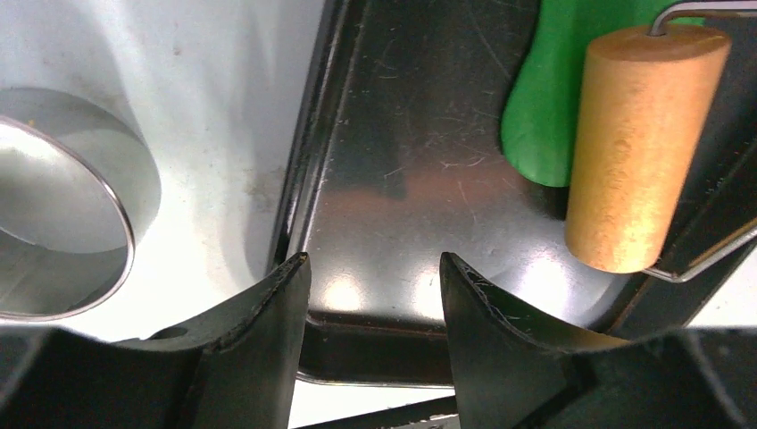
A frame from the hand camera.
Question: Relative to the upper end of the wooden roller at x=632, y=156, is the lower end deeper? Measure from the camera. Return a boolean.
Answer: True

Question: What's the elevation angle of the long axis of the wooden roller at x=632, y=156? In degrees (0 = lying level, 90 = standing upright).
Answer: 6°.

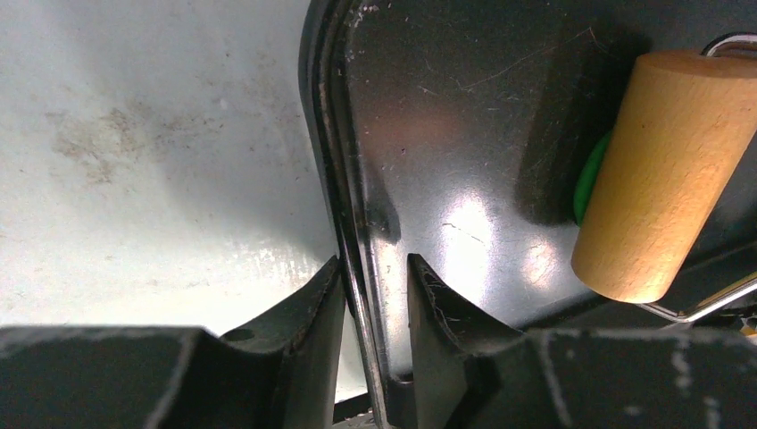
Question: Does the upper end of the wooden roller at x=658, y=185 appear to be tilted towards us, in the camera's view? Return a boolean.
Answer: True

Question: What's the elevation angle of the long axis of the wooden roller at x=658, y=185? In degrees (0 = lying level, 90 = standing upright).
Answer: 7°.

